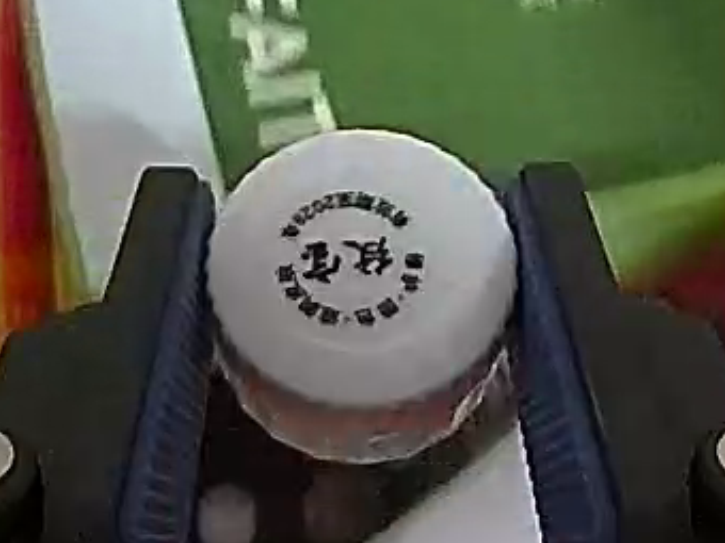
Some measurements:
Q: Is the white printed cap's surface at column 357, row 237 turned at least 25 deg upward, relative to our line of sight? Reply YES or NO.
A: NO
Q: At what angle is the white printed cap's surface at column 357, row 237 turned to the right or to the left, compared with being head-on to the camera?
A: Right by 1 deg.
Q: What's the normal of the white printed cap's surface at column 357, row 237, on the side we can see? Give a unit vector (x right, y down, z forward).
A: [0.02, -0.26, -0.96]
